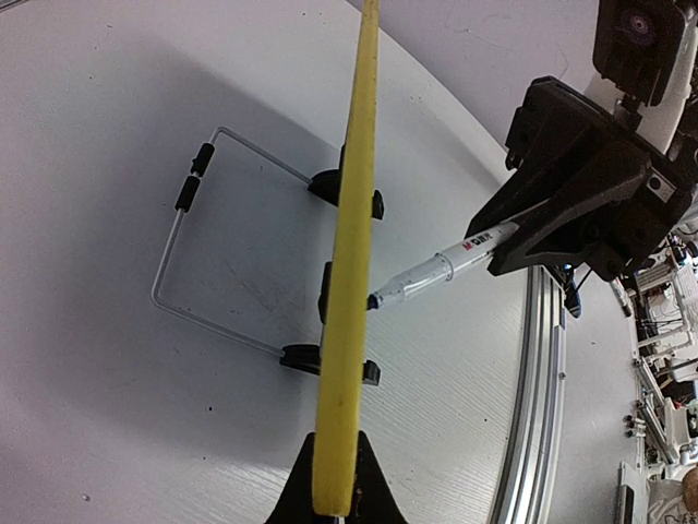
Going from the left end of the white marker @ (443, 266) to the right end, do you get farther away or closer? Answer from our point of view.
farther away
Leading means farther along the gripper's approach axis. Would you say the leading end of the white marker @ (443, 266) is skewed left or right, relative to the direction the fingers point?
right
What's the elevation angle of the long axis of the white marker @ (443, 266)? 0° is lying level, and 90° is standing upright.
19°
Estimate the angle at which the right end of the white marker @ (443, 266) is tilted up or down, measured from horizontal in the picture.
29° up
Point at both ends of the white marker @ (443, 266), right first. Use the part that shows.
(517, 224) and (368, 306)
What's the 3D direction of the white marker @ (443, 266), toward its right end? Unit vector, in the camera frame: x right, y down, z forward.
x=0.84, y=-0.37, z=0.39
